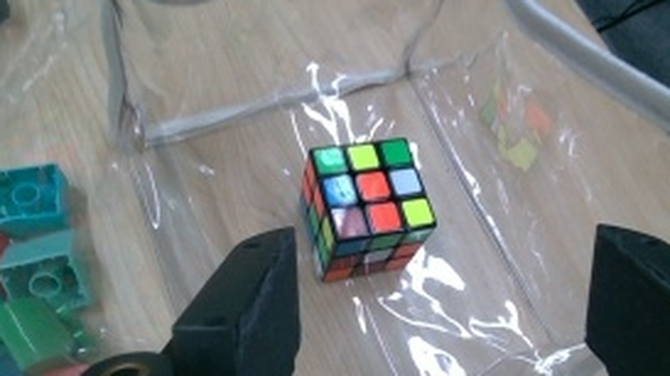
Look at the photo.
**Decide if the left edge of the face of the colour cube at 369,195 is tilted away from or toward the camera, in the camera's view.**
toward the camera

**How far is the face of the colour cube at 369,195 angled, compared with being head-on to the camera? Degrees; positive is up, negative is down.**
28

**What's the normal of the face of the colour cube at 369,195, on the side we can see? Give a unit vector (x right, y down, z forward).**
x=0.13, y=-0.47, z=-0.88

